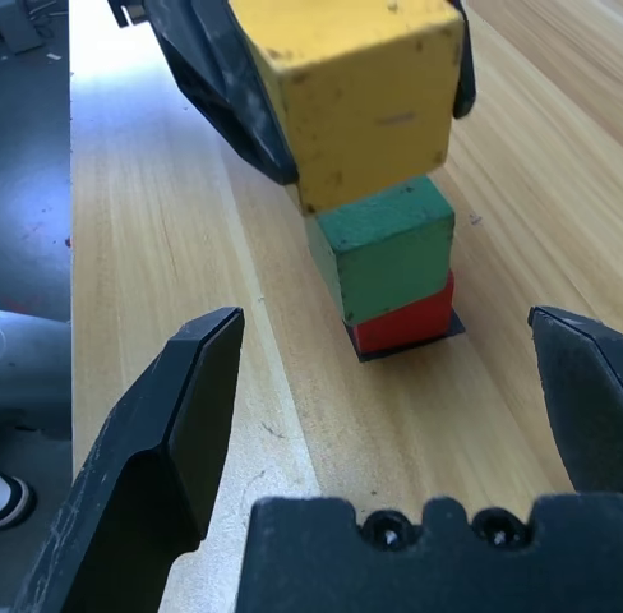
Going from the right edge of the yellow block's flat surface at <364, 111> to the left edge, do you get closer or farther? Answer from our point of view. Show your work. Normal (right, down, forward): [0.30, 0.71, -0.64]
Result: closer
